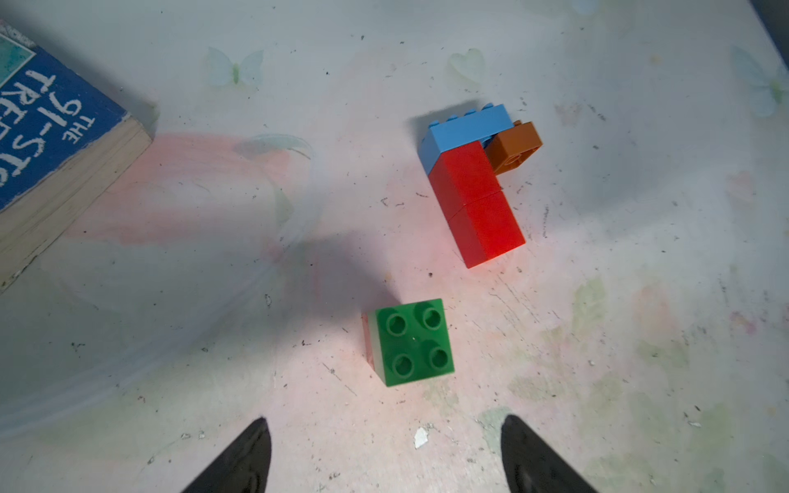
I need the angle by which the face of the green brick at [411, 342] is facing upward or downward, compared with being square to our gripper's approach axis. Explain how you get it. Normal (right, down, forward): x=0.13, y=-0.22, z=-0.97
Fingers: x=-0.03, y=-0.40, z=0.92
Result: upward by 37°
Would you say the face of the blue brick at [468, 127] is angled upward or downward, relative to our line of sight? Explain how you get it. Normal (right, down, forward): x=0.16, y=-0.27, z=-0.95
Result: upward
